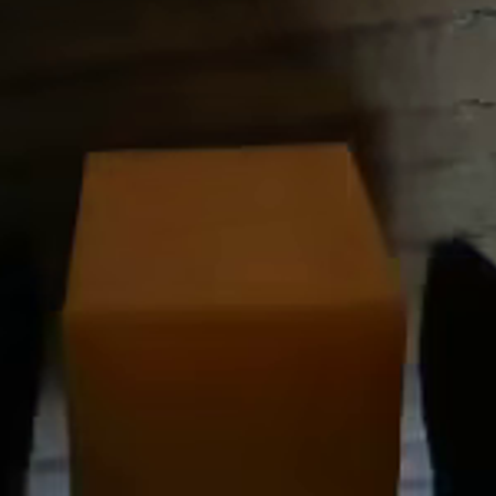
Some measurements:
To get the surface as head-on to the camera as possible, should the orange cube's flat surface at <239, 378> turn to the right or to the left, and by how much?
Turn it left by 6°
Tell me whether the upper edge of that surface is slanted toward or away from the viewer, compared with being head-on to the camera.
Toward
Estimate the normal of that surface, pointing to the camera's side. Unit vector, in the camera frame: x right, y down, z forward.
[0.10, 0.41, -0.91]
